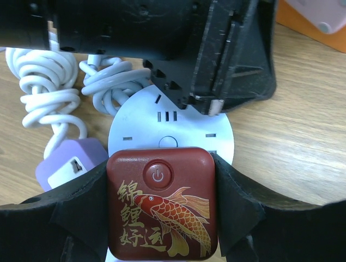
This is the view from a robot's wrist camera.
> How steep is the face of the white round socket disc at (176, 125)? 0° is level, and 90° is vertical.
14°
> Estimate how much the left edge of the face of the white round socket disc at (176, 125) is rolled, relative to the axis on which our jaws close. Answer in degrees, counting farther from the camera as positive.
-1
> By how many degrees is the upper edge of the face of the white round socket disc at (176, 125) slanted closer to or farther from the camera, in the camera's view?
1° farther from the camera
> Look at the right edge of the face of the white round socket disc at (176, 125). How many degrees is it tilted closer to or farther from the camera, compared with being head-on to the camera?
2° farther from the camera
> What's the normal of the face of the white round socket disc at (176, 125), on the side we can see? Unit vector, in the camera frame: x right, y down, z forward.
[0.01, 0.00, -1.00]
